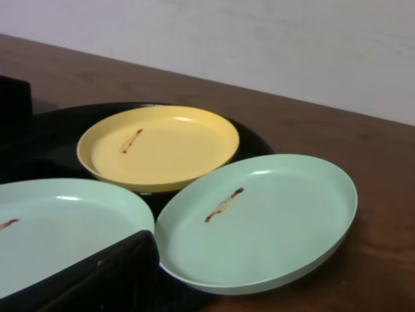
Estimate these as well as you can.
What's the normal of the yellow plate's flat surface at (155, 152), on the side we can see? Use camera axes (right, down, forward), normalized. (-0.04, -0.81, -0.59)
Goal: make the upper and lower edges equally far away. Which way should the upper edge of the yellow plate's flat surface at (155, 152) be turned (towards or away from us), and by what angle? Turn it 55° towards us.
